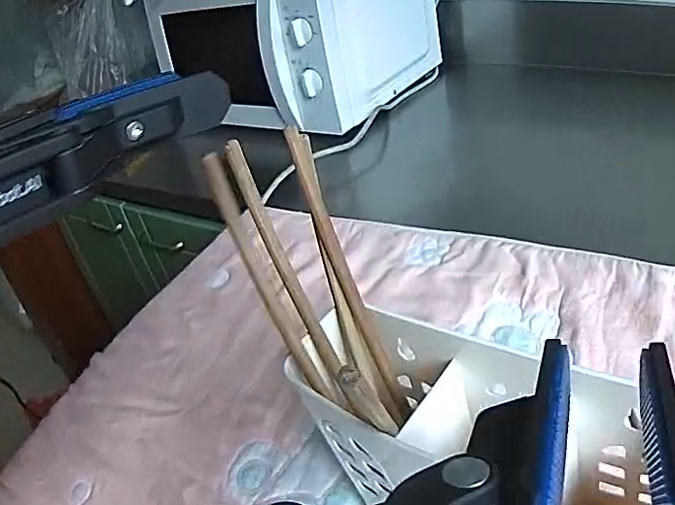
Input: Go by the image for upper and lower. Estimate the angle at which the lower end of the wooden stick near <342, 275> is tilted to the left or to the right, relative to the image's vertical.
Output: 21° to the right.
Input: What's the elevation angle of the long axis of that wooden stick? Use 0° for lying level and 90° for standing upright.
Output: 64°.
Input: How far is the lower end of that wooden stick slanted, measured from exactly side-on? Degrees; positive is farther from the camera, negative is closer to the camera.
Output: 10
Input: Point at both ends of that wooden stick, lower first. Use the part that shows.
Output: <405, 421> and <290, 126>
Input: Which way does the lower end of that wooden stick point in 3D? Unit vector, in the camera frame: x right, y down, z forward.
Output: x=0.35, y=0.93, z=0.13
